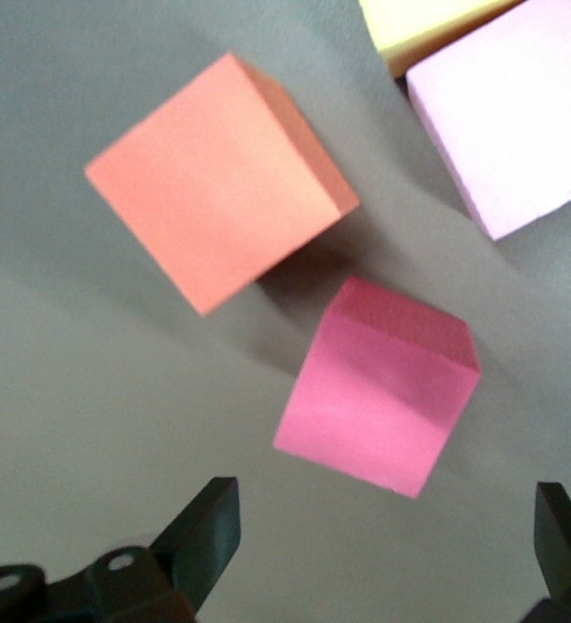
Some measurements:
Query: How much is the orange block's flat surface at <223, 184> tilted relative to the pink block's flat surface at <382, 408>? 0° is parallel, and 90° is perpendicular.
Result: 0 degrees
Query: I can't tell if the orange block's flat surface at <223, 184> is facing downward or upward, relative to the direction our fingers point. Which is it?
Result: down
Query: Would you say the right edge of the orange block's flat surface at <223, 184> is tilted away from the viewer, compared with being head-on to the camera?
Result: no
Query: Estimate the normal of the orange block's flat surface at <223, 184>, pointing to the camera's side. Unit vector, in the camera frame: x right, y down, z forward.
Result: [-0.25, 0.29, -0.93]
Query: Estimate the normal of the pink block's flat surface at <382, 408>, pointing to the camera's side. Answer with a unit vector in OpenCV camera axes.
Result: [-0.24, 0.28, -0.93]
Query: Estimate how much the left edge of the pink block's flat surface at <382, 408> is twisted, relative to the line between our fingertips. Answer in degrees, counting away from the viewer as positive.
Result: 0
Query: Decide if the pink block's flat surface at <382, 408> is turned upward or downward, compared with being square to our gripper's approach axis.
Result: down
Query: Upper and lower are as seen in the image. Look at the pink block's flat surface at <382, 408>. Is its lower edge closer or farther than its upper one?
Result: farther
